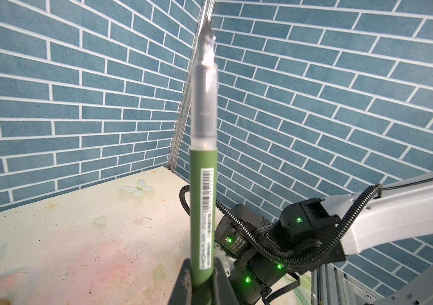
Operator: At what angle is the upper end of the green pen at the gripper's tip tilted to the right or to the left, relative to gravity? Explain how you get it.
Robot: Ends: upper (205, 21); lower (201, 290)
Axis, lower to upper (right, down, forward): x=0.03, y=-0.99, z=-0.12
Up: x=0.32, y=-0.89, z=-0.31
Result: 18° left
